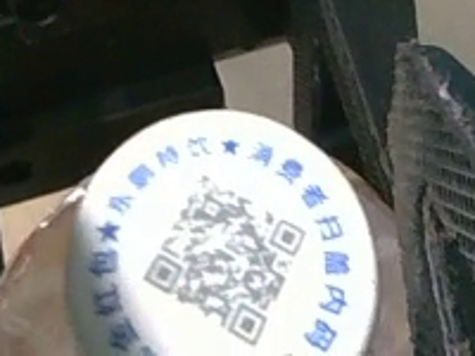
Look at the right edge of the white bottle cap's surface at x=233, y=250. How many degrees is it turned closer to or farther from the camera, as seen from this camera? 1° farther from the camera
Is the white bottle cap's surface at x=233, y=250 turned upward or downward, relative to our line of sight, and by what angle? 18° upward
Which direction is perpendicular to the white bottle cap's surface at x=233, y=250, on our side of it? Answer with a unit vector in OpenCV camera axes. [0.02, -0.38, -0.93]
